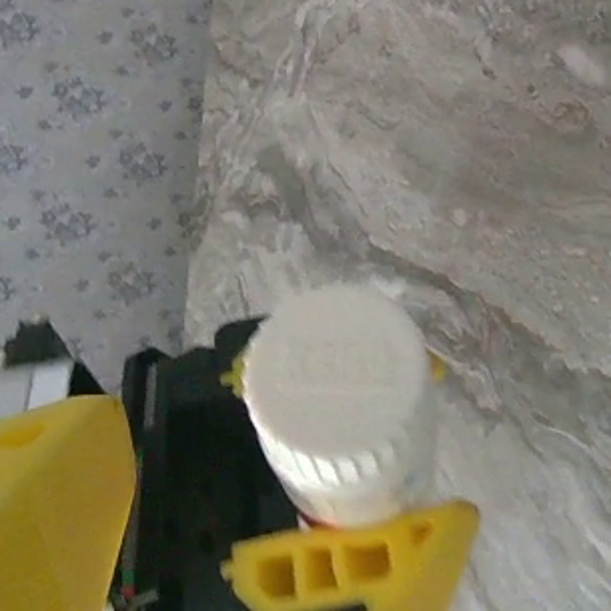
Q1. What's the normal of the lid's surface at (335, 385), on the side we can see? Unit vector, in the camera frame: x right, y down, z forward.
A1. x=-0.16, y=-0.45, z=-0.88

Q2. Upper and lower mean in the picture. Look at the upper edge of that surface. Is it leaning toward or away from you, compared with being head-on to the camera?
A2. Away from me.

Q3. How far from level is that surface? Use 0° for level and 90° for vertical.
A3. 55 degrees.

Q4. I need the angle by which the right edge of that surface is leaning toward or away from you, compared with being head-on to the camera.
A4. Toward me by 8 degrees.

